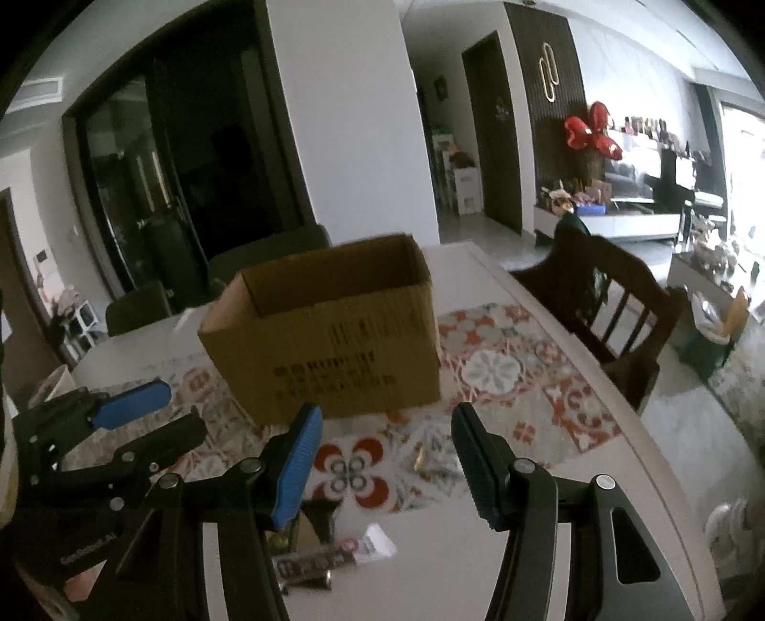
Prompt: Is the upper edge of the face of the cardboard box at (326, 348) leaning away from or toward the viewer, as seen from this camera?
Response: toward the viewer

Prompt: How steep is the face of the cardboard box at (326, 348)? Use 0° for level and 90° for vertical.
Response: 89°

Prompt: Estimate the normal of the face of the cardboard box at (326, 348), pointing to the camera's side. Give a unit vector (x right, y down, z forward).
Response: [0.05, 0.54, -0.84]

